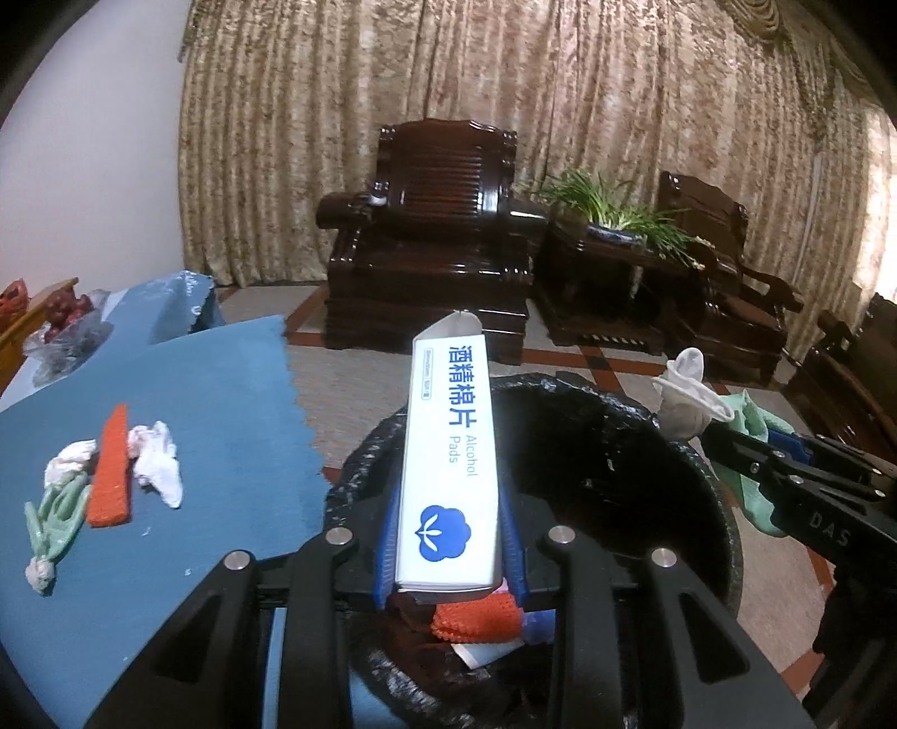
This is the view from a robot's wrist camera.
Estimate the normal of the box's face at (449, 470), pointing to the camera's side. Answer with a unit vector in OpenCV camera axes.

x=-0.05, y=-0.70, z=-0.71

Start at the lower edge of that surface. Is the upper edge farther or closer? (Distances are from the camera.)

Farther

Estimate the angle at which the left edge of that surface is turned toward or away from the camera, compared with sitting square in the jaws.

Away from the camera by 4 degrees

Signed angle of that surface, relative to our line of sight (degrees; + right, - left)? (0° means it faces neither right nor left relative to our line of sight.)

-3

